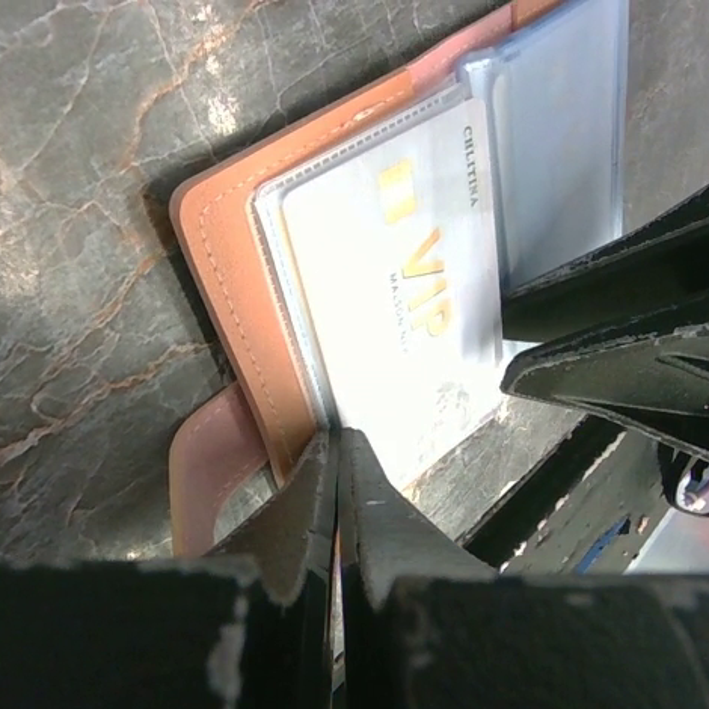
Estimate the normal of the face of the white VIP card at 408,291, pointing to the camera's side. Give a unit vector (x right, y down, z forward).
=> x=0.68, y=0.30, z=-0.67
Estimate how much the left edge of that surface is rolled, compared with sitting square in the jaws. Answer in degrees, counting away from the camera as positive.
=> -42
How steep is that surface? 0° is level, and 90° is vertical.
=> 3°.
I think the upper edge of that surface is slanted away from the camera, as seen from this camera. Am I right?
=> No.
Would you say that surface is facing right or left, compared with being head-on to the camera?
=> Right.
